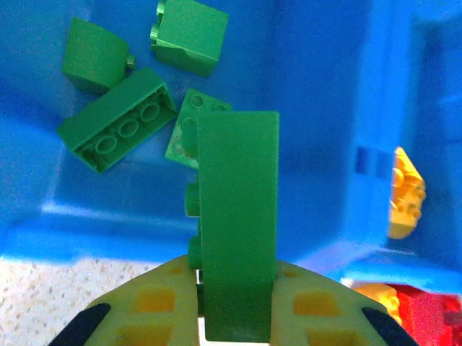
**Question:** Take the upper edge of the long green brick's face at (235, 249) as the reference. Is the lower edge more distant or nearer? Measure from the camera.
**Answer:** More distant

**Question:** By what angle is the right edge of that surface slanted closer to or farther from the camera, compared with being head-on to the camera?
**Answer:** 0°

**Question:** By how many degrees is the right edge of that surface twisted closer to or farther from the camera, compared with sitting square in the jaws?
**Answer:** 0°

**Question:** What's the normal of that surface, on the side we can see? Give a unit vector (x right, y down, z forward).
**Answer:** x=-0.01, y=0.18, z=-0.98

